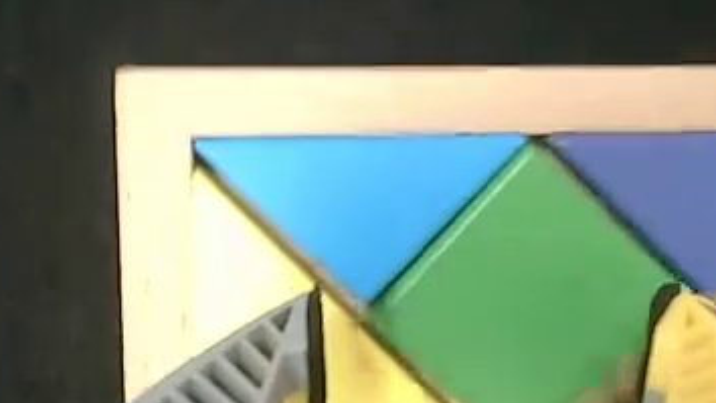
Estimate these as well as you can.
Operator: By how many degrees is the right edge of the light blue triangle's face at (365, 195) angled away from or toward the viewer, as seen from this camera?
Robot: away from the viewer by 6 deg
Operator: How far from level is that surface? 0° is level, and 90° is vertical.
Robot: 4 deg
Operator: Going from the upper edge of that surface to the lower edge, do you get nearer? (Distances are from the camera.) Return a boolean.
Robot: false
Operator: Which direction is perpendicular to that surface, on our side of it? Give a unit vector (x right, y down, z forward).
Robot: [0.09, 0.20, -0.98]
